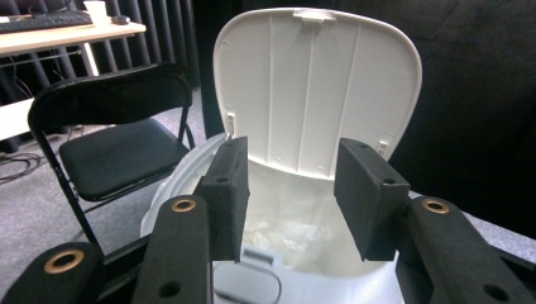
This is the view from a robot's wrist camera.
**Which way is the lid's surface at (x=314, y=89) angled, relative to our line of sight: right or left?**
Left.

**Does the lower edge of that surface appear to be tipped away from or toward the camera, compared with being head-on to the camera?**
Away.

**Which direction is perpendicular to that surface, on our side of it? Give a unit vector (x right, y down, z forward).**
x=-0.31, y=0.57, z=-0.76

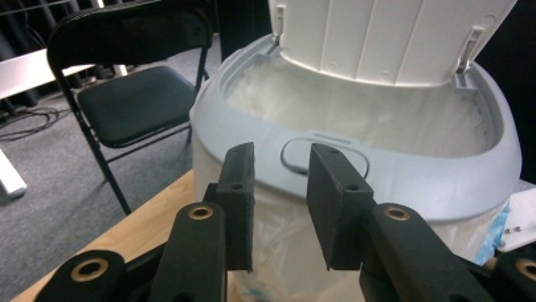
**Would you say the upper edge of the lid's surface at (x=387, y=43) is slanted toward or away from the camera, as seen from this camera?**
Toward.

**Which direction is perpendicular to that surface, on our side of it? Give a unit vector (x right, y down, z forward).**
x=-0.36, y=0.62, z=-0.70

